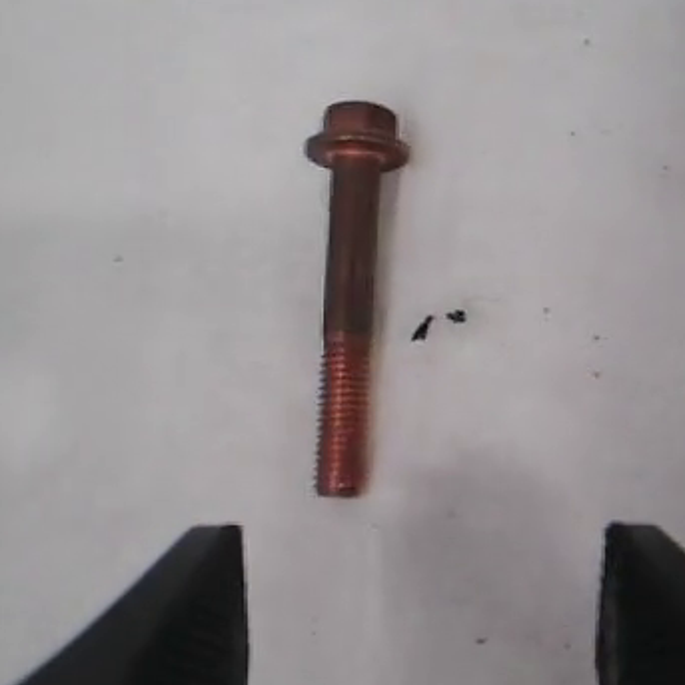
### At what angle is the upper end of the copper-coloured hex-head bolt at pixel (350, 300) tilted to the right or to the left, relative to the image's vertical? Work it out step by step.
Ends: upper (360, 102); lower (340, 496)
Result: right by 3°

